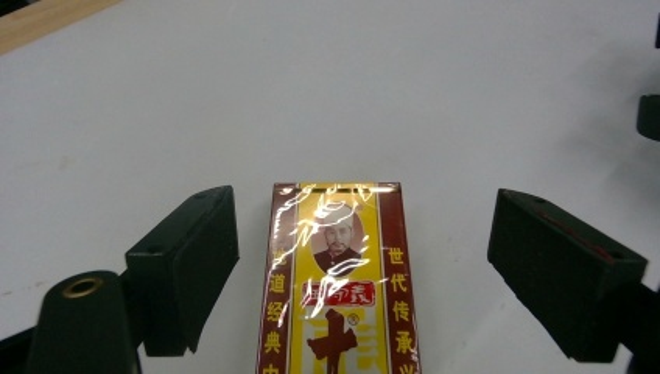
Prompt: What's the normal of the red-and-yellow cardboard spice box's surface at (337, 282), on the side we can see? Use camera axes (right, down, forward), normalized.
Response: (-0.02, -0.49, -0.87)

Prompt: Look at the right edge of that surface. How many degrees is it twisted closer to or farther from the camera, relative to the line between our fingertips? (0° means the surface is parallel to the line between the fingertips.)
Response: Closer by 1°

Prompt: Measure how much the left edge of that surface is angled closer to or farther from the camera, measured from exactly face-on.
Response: 0°

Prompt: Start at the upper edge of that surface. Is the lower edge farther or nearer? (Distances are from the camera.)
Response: Nearer

